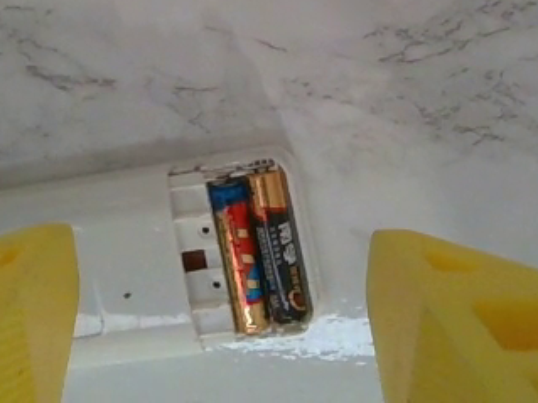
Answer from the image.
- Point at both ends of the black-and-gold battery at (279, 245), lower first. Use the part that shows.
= (293, 324) and (266, 171)
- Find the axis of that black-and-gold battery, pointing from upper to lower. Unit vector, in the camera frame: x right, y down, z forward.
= [0.16, 0.94, 0.29]
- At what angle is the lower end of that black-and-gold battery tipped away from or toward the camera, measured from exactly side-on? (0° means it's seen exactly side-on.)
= Away from the camera by 20 degrees
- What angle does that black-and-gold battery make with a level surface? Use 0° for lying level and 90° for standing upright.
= 2 degrees
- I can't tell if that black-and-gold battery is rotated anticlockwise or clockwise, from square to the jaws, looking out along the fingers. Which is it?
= Anticlockwise
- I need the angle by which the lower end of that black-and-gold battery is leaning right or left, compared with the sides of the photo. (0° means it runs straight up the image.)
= Right by 10 degrees
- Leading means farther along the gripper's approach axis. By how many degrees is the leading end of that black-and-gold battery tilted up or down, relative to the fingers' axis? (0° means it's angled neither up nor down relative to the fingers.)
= Up by 65 degrees
